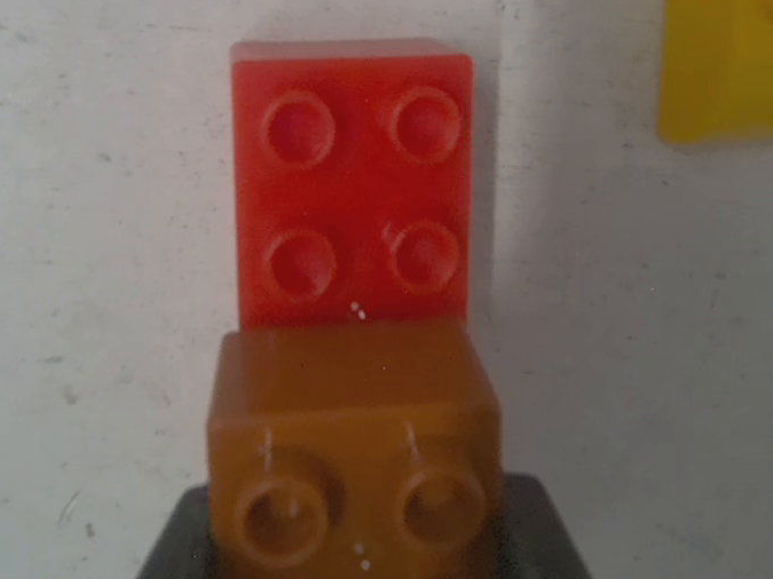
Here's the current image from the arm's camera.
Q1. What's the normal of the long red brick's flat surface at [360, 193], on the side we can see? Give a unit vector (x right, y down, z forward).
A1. x=0.21, y=0.33, z=-0.92

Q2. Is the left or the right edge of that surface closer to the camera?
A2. left

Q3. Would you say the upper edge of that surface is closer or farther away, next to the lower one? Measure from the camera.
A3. closer

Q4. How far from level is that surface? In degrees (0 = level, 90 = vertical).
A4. 6°

